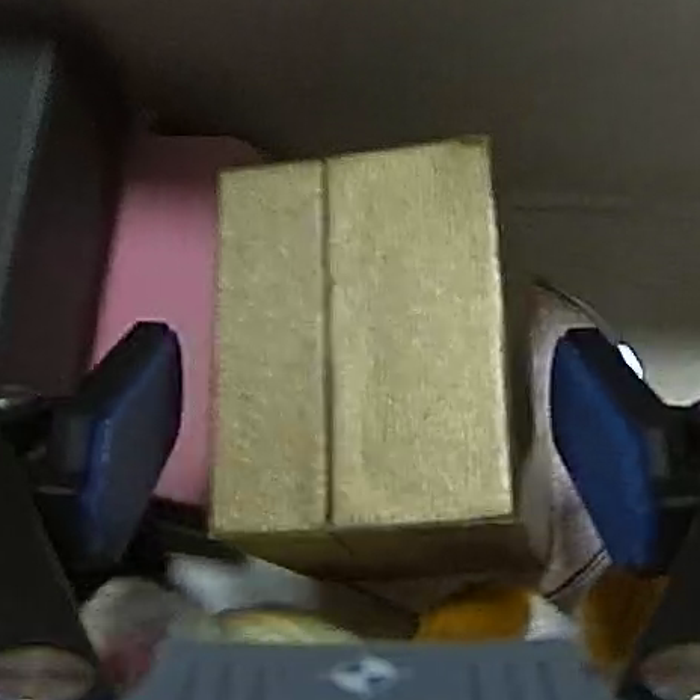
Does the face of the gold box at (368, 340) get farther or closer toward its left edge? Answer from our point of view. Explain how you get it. Normal (right, down, forward): x=-0.17, y=-0.29, z=-0.94
Result: farther
